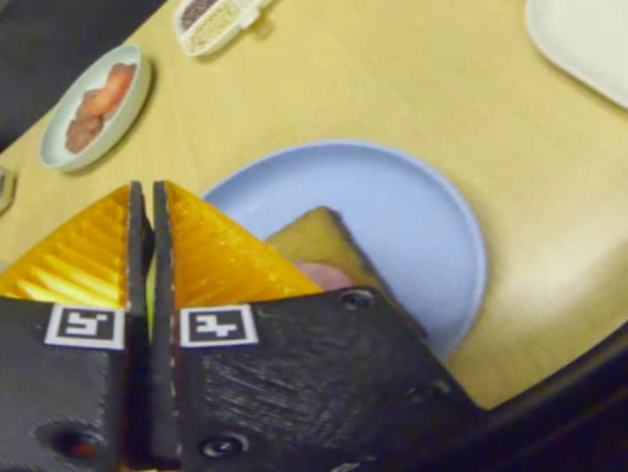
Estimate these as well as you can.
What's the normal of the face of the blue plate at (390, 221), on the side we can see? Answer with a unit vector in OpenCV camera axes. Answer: [-0.61, -0.18, -0.77]
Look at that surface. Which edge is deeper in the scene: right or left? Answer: the left edge
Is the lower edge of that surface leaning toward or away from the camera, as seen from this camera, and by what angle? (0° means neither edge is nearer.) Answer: toward the camera by 11 degrees
